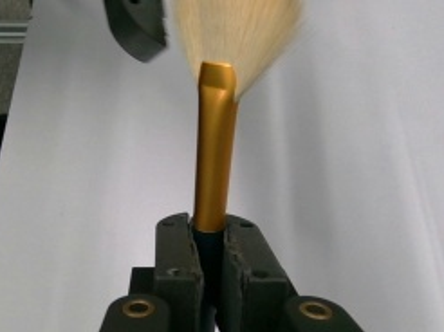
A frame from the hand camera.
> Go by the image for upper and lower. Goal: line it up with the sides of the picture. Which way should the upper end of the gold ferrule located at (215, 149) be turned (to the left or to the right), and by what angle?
Turn it left by 4 degrees
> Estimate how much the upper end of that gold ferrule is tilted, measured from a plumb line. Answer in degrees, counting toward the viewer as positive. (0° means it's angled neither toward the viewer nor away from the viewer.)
-37
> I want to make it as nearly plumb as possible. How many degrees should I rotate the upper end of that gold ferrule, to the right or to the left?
Turn it right by 7 degrees
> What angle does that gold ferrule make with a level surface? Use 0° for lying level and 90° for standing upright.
53 degrees
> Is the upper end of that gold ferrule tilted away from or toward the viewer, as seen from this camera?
Toward
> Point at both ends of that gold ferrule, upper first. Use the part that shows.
(220, 62) and (209, 231)
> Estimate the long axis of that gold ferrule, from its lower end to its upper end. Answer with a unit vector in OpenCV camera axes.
x=0.06, y=-0.93, z=-0.36
